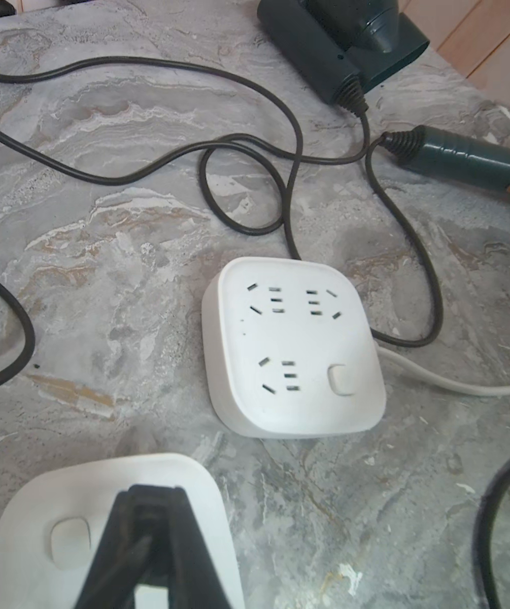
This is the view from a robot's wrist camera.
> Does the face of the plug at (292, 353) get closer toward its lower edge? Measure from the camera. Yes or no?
yes
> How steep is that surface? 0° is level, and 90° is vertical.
0 deg
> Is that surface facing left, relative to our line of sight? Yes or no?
no
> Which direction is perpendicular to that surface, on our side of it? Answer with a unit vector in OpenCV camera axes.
[0.46, -0.41, -0.78]
